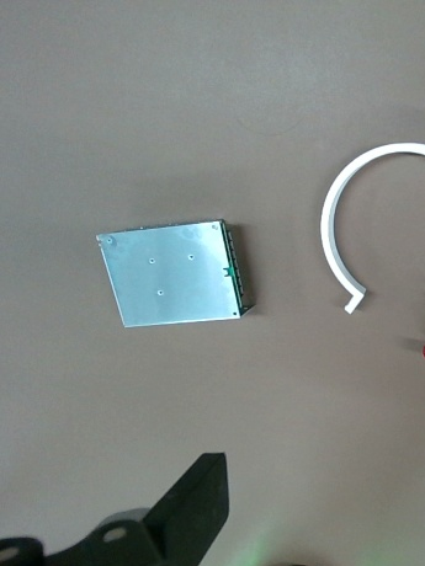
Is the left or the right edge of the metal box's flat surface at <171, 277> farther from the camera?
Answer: Left
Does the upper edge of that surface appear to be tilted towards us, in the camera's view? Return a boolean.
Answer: True
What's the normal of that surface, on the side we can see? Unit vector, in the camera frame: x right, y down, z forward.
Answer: x=-0.42, y=0.26, z=-0.87
